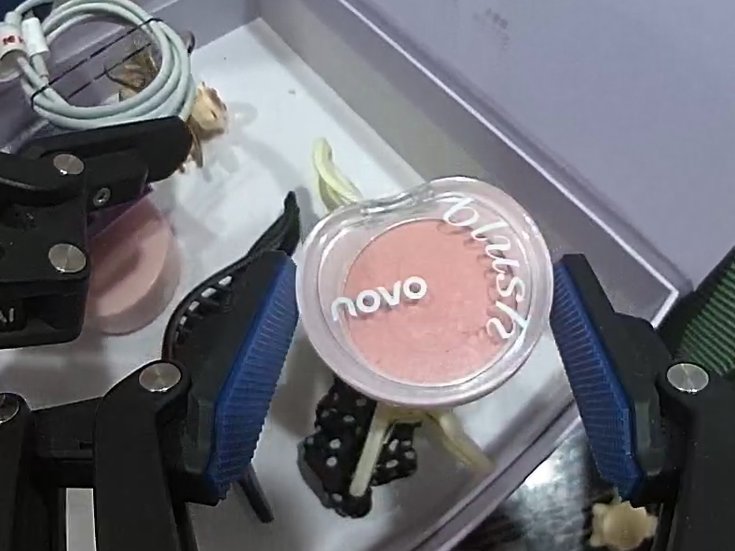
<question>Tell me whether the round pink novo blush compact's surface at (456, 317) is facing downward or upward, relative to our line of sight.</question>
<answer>upward</answer>
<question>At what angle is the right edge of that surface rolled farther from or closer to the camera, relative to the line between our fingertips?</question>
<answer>4° closer to the camera</answer>
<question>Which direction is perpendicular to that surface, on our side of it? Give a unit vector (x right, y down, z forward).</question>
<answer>x=-0.16, y=-0.32, z=-0.93</answer>
